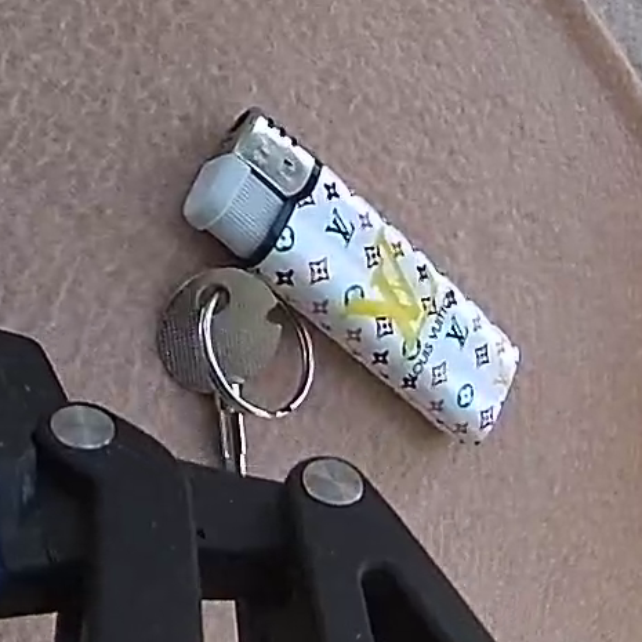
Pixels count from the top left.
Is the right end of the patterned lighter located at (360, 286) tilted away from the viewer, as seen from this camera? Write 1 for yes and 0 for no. 1
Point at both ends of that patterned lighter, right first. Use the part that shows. (495, 427) and (215, 150)
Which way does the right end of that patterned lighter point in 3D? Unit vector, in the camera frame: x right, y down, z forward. (0.66, 0.59, 0.46)
